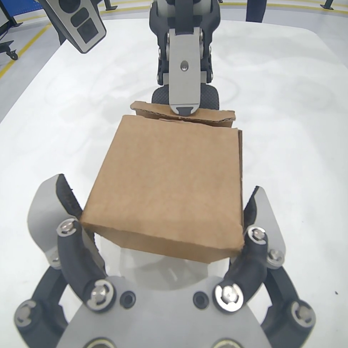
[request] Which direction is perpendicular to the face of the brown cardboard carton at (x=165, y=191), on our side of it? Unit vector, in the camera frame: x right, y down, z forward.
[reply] (0.02, -0.54, -0.84)
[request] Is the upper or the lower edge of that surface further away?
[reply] the upper edge
